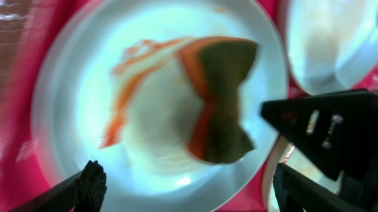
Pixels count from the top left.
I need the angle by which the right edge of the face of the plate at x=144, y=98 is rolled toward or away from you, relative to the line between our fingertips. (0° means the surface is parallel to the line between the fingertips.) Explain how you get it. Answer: Normal (right, down, forward): [0.43, 0.27, -0.86]
Line between the fingertips: [1.00, 0.01, 0.00]
Result: away from me by 25°
